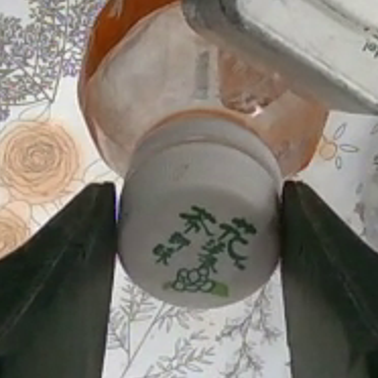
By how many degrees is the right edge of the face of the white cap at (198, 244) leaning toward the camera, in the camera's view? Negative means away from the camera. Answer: 0
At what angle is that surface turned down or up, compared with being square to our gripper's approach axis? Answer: Up by 28°
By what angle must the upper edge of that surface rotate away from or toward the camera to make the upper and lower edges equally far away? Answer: Turn it away from the camera by 32°
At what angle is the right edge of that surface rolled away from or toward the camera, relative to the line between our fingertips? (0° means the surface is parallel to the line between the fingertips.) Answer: Away from the camera by 1°
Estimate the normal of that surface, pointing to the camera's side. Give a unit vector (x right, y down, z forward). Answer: [-0.01, 0.48, -0.88]
